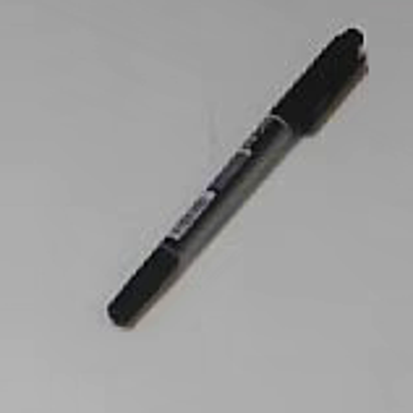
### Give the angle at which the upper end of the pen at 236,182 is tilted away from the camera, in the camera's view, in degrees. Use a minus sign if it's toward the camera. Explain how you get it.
Ends: upper 363,36; lower 114,323
Axis, lower to upper (right, down, forward): [0.58, -0.66, 0.48]
Result: 31

